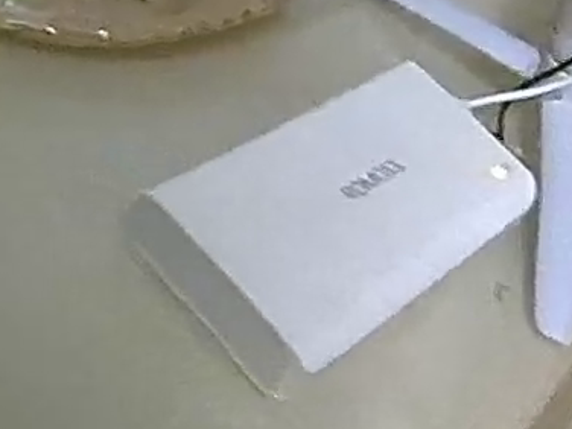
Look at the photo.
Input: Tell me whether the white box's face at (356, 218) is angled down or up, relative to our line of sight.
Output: up
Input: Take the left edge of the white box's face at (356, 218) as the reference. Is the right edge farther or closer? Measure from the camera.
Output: farther
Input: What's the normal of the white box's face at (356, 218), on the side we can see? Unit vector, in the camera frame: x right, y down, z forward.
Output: [0.39, -0.65, -0.65]
